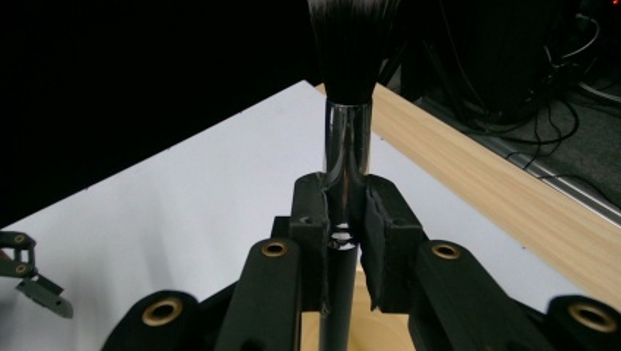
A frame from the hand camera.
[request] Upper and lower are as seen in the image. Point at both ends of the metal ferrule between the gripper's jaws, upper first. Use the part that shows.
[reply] column 348, row 101 and column 343, row 248
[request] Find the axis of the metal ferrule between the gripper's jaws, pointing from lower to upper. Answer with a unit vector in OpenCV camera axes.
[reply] (0.00, -0.94, -0.33)
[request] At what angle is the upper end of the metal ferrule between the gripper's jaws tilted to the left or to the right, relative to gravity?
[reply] right by 12°
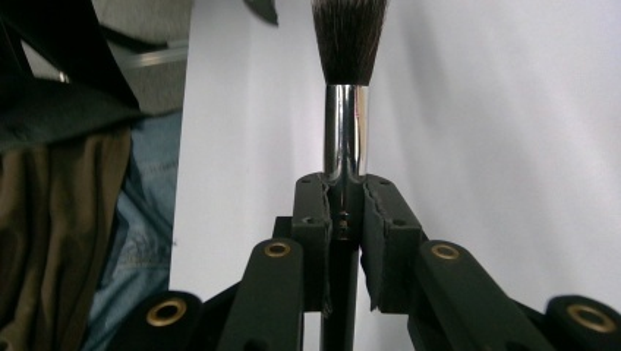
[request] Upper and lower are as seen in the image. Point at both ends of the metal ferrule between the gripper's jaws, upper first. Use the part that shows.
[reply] column 348, row 85 and column 343, row 237
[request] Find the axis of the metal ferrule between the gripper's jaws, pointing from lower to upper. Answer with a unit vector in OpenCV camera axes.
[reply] (0.03, -1.00, -0.06)
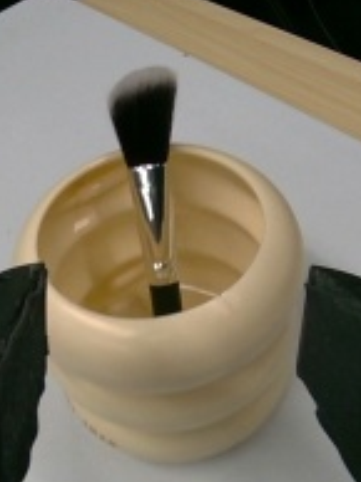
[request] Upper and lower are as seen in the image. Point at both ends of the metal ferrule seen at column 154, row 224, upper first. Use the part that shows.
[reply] column 146, row 165 and column 163, row 283
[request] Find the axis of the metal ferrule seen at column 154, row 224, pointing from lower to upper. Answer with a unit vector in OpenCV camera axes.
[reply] (-0.13, -0.97, -0.19)
